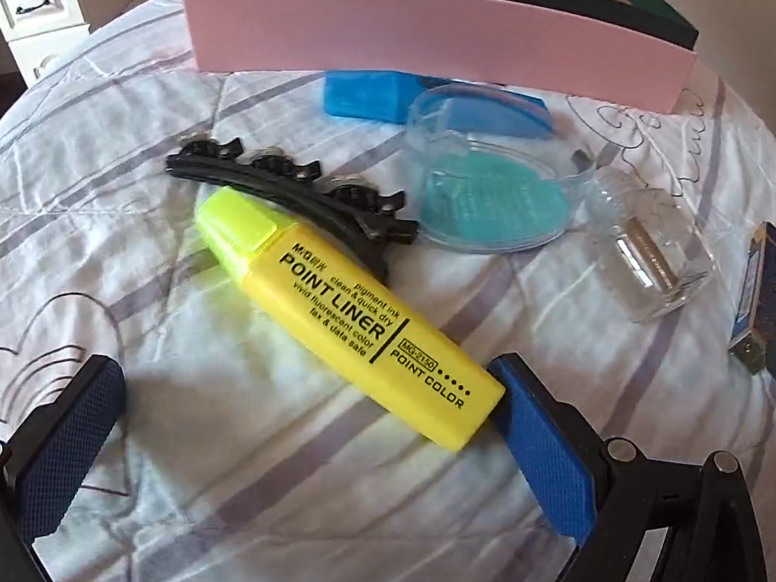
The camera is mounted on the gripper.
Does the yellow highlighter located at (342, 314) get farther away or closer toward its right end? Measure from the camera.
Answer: closer
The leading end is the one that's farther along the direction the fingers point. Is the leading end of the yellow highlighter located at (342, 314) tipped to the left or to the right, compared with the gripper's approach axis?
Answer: left
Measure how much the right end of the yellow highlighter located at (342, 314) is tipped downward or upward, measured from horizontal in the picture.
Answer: 39 deg down
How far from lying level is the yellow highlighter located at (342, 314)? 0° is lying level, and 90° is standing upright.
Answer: 3 deg
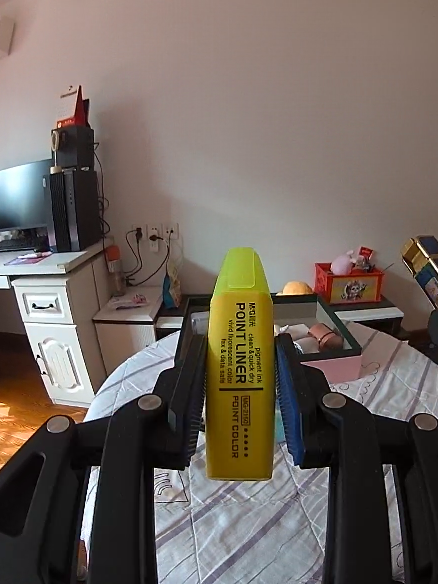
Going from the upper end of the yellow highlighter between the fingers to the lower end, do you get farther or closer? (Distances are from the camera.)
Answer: closer
